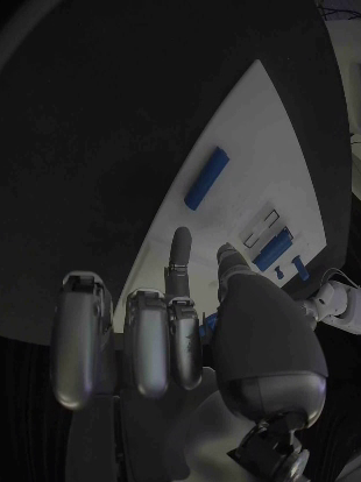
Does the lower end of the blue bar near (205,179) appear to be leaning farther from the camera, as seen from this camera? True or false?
true

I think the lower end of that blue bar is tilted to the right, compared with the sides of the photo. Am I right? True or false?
false

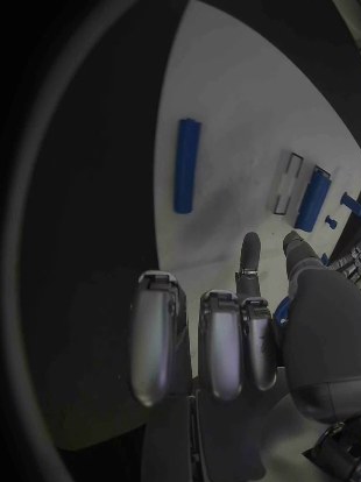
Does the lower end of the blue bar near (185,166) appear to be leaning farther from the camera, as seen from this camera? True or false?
true

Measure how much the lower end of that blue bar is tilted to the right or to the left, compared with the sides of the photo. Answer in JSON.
{"direction": "left", "degrees": 4}

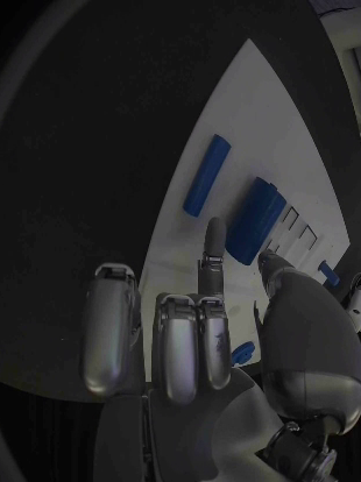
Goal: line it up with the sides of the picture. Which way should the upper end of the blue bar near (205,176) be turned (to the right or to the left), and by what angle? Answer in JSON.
{"turn": "left", "degrees": 25}

